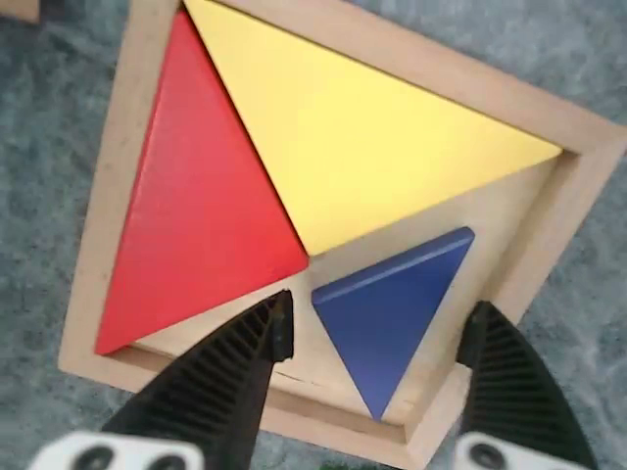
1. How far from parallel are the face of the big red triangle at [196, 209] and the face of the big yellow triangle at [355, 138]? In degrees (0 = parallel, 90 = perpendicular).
1 degree.
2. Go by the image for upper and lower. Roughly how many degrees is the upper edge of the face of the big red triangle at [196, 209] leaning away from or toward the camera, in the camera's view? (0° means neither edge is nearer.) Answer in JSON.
{"direction": "toward", "degrees": 17}
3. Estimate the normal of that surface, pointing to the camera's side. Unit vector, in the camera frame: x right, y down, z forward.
(0.01, 0.33, -0.94)
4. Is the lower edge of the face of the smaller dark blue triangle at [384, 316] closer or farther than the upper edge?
Farther.
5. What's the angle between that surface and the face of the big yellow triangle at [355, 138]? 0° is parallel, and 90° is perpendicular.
4 degrees.
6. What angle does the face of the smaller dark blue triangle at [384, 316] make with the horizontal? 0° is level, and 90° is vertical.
4 degrees.
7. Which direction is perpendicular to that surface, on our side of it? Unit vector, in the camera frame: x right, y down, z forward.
(0.03, 0.40, -0.92)
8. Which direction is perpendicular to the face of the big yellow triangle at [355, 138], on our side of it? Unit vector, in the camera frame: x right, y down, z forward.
(0.00, 0.34, -0.94)
